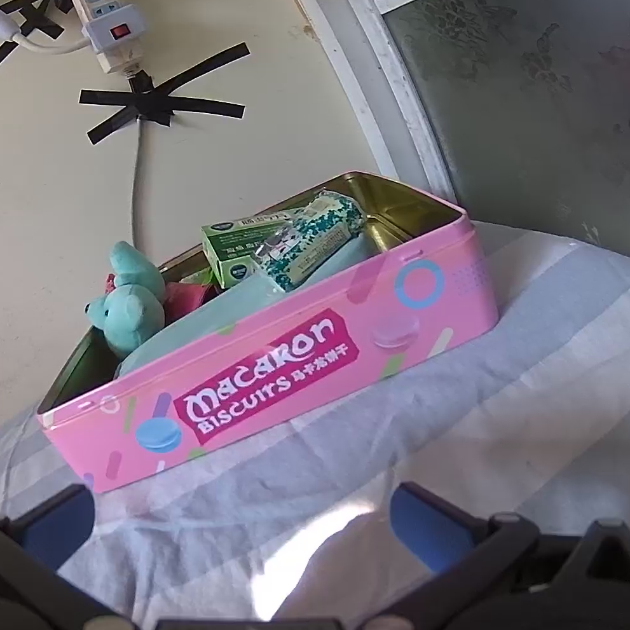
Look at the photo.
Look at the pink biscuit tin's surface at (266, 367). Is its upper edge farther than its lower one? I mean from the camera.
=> no
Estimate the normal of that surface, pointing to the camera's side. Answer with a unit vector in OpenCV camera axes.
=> x=0.14, y=0.37, z=-0.92
